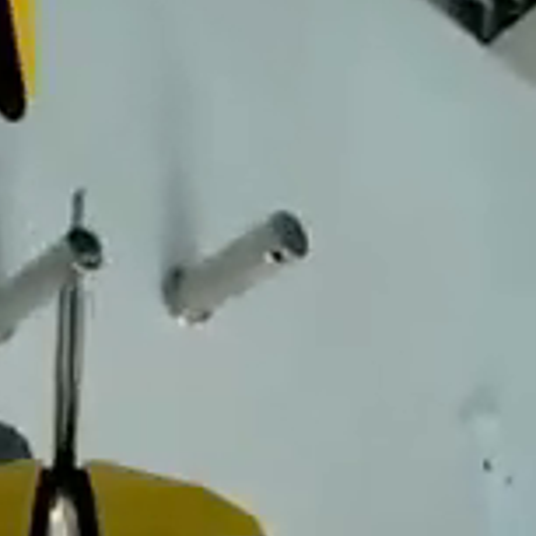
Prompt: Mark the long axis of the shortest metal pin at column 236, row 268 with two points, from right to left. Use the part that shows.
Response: column 302, row 225 and column 168, row 308

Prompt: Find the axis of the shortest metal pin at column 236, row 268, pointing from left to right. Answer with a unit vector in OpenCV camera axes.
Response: [0.70, -0.41, -0.59]

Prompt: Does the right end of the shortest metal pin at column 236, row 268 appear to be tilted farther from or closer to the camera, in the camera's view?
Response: closer to the camera

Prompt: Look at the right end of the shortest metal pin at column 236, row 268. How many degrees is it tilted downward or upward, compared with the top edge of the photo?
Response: upward by 32°

